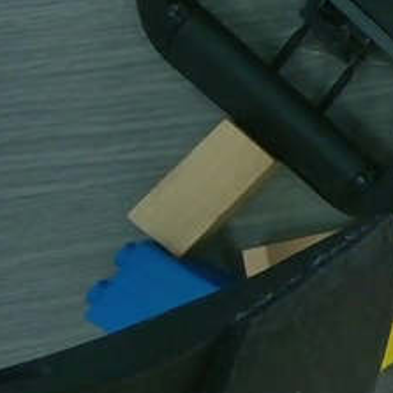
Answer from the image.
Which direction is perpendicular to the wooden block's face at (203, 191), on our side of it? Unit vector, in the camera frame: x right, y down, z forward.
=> (-0.33, -0.04, -0.94)
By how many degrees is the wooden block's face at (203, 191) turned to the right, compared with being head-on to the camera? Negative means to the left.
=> -19
